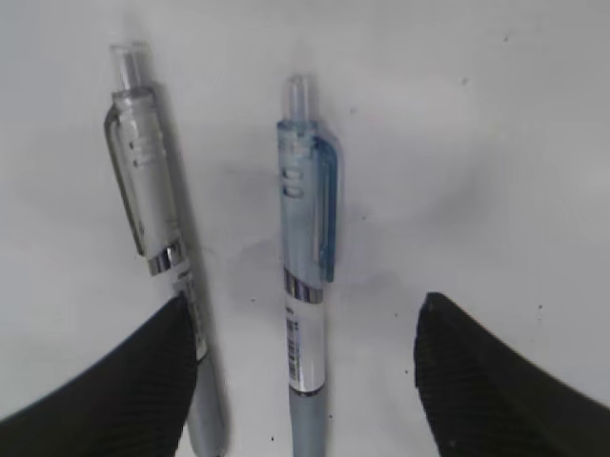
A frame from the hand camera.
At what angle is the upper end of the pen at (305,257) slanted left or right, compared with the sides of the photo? Left by 1°
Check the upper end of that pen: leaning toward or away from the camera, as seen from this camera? Toward the camera
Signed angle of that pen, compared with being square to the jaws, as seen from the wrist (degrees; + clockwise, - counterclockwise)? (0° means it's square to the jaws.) -1
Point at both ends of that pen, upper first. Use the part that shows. (303,75) and (307,456)
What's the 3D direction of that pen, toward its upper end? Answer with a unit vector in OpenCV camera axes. (-0.01, -0.93, -0.36)
